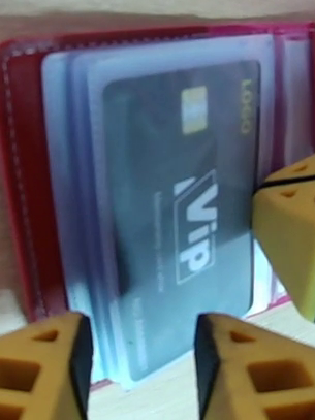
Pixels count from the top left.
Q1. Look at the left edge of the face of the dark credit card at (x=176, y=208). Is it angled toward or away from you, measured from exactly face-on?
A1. Toward me

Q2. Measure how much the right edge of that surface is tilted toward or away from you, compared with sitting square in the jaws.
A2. 33 deg away from me

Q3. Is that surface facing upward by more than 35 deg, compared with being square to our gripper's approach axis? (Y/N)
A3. N

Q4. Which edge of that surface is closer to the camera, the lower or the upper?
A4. The upper edge

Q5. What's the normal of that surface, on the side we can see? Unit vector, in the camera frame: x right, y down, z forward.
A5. x=0.58, y=0.30, z=-0.75

